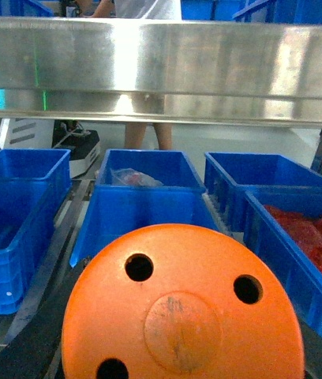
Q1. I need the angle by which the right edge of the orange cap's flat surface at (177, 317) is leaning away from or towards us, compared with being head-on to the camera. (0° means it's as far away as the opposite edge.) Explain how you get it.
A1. Normal (right, down, forward): x=0.09, y=-0.26, z=-0.96
Result: 8 degrees away from us

